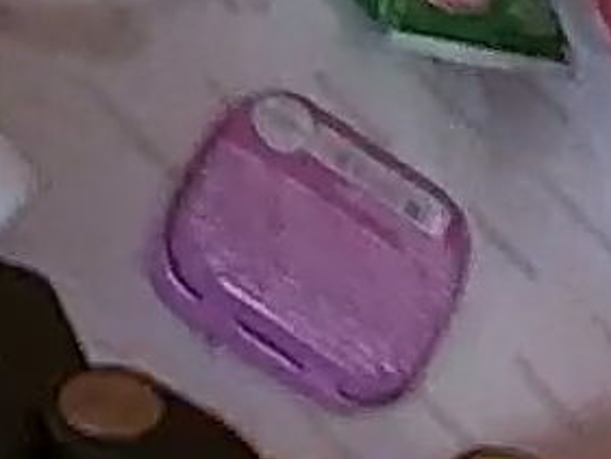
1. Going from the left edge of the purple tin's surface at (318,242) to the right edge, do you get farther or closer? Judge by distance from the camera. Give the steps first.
Normal (right, down, forward): x=0.44, y=-0.38, z=-0.81
Result: Farther
